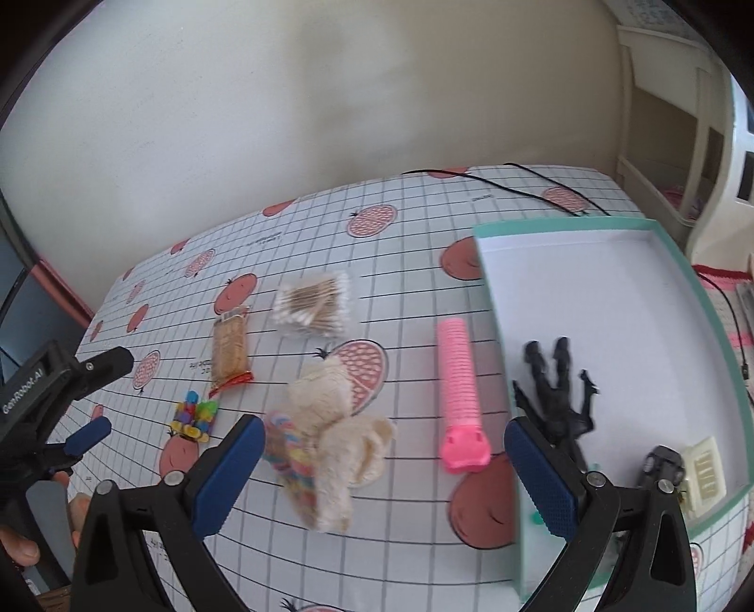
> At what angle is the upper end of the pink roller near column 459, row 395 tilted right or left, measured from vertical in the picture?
left by 6 degrees
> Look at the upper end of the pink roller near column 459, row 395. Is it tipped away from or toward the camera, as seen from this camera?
away
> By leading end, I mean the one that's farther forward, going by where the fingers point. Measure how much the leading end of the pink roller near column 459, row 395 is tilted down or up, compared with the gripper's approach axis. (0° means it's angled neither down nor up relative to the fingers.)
up by 38 degrees
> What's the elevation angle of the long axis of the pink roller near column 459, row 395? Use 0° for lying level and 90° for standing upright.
3 degrees
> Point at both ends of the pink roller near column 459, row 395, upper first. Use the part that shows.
column 449, row 318 and column 466, row 472
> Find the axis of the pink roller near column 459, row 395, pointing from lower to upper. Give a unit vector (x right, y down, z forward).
x=0.04, y=-0.74, z=0.68
